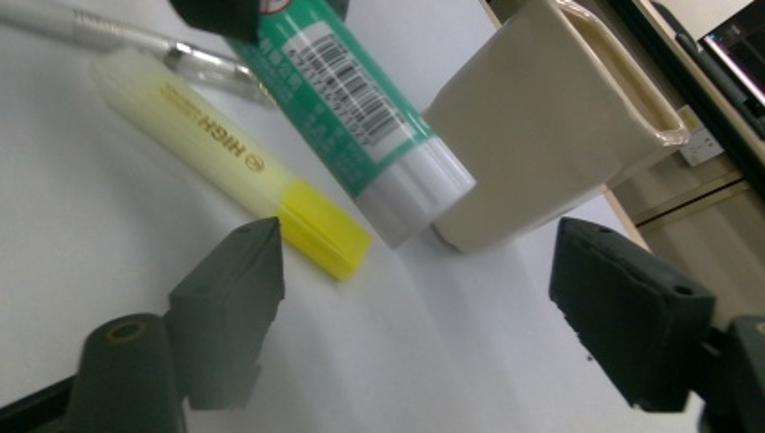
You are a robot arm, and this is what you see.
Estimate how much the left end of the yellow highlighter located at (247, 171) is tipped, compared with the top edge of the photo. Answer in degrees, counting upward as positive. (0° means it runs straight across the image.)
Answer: 38
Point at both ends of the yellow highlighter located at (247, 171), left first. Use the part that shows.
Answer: (101, 56) and (361, 262)
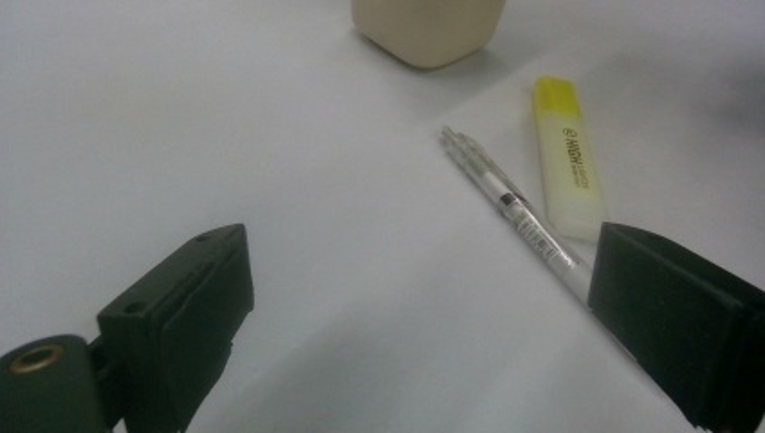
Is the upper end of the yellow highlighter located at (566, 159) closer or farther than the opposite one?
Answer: Farther
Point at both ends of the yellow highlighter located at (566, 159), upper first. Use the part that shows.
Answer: (549, 74) and (583, 242)
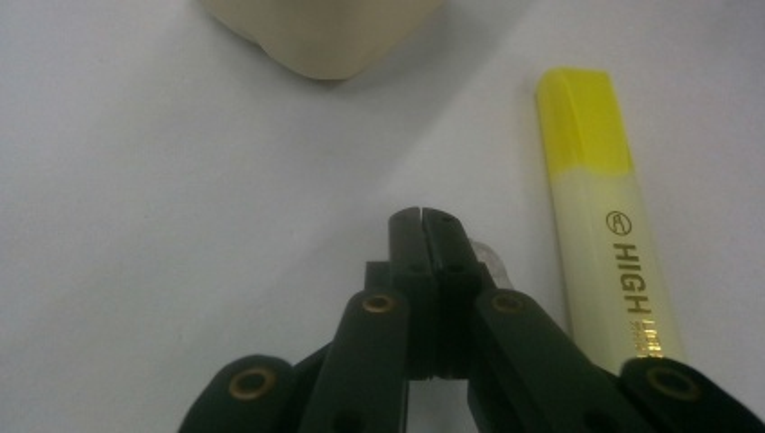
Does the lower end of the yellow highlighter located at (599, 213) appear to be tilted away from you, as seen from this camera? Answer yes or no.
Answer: No
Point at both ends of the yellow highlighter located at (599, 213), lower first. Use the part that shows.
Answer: (630, 372) and (569, 64)
